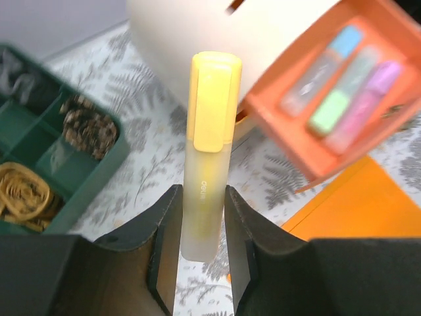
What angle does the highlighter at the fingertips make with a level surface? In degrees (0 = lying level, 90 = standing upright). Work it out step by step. Ends: lower (x=198, y=261); upper (x=218, y=52)
Axis, upper to lower (right, down, forward): (-0.09, 0.89, 0.44)
Up: (0.08, -0.25, -0.96)
Result: 41°
